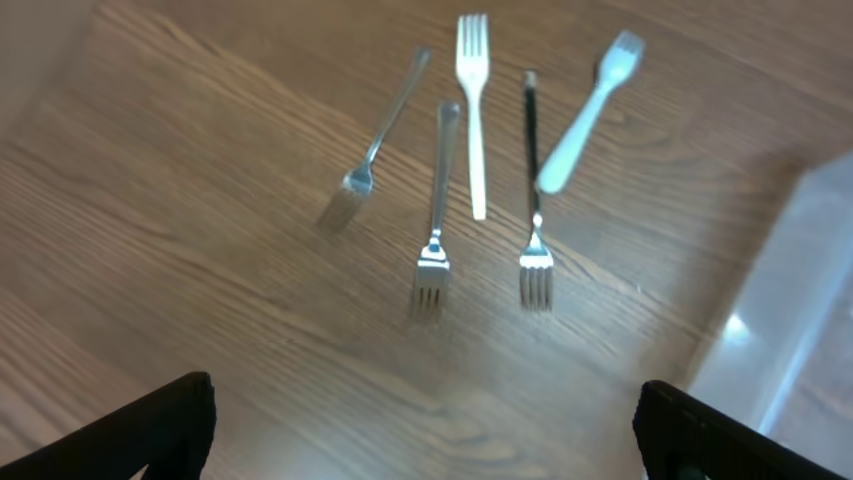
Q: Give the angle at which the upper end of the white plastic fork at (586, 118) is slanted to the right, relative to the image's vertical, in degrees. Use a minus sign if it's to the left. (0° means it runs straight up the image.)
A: 30
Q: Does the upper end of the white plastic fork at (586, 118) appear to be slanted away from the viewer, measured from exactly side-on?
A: yep
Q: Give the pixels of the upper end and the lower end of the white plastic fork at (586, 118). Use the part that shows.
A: (635, 35) and (544, 192)
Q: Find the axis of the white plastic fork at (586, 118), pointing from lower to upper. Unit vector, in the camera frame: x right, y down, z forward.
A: [0.52, -0.85, 0.08]
